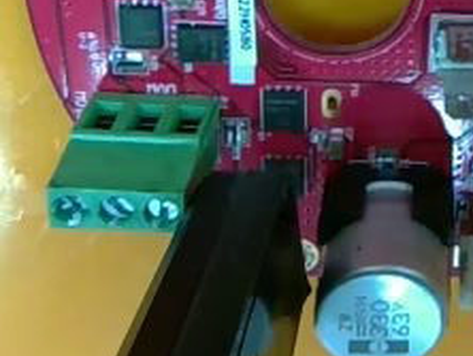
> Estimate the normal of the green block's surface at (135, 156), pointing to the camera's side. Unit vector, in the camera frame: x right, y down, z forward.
x=0.00, y=-0.58, z=-0.81
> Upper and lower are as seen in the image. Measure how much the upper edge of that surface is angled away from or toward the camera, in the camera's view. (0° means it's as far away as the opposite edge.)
37 degrees away
